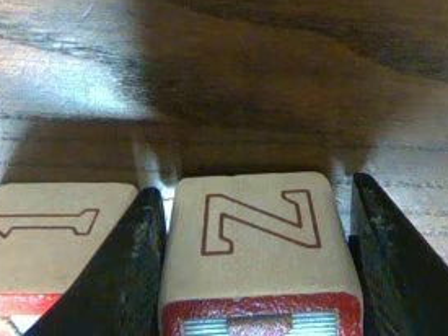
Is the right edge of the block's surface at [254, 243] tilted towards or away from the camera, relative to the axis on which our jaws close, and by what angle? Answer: 2° towards
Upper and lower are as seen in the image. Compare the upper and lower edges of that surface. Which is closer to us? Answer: lower
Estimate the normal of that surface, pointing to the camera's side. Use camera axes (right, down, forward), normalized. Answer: x=-0.05, y=-0.83, z=-0.56
